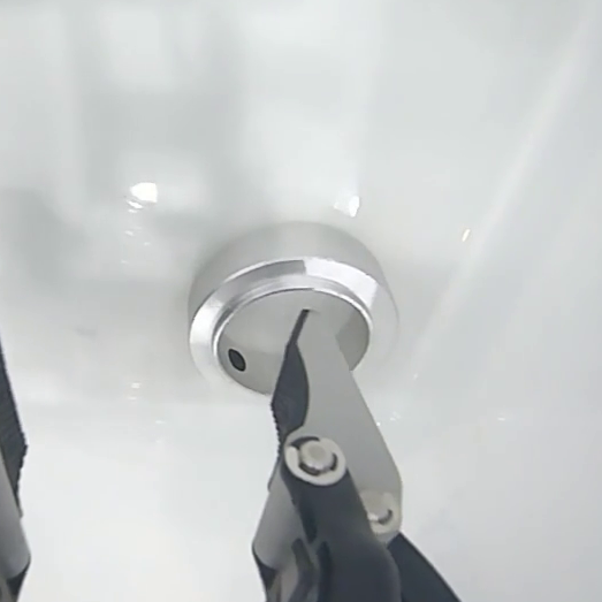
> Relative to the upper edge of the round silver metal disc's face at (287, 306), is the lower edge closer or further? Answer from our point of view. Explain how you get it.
Normal (right, down, forward): (0.08, 0.65, -0.75)
Result: Further
